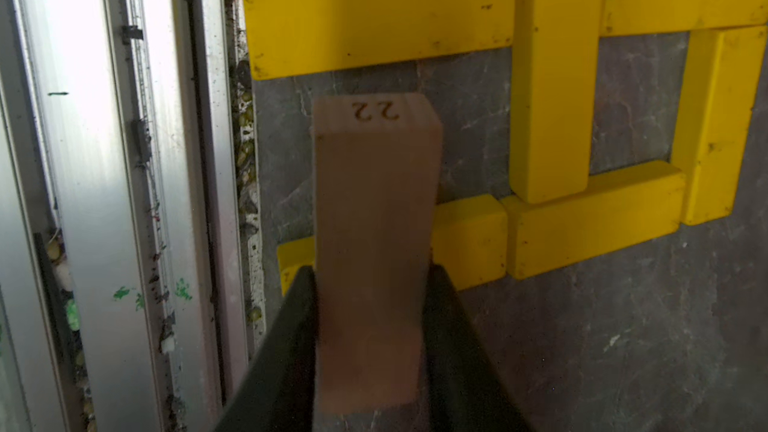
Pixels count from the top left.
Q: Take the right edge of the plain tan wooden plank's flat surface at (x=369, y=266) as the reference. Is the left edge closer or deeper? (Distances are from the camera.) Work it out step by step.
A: Normal (right, down, forward): (0.17, 0.59, -0.79)
Result: Closer.
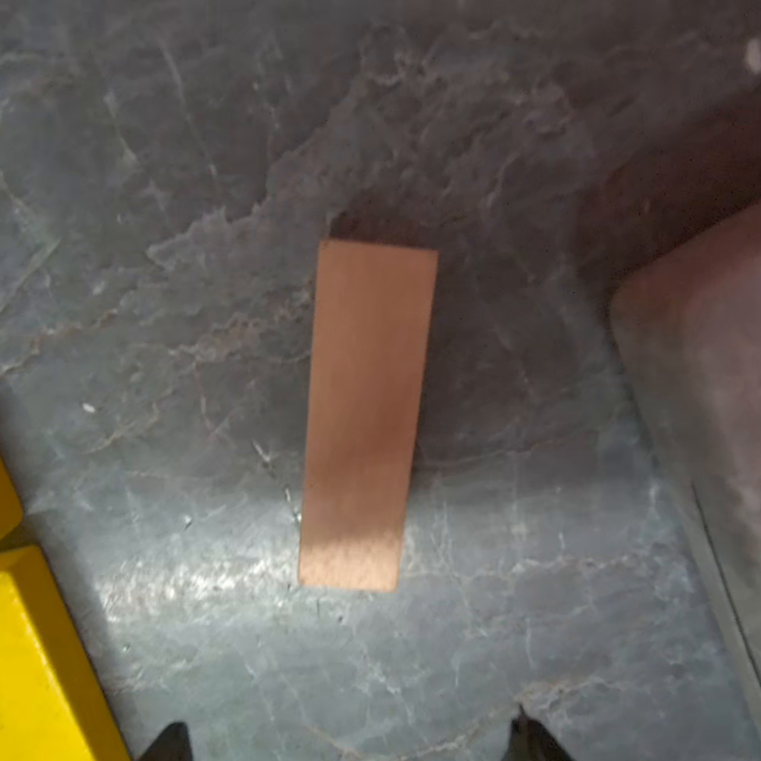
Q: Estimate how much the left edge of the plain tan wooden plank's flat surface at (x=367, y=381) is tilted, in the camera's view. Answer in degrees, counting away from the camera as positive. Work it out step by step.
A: Normal (right, down, forward): (-0.04, 0.16, -0.99)
Result: 4
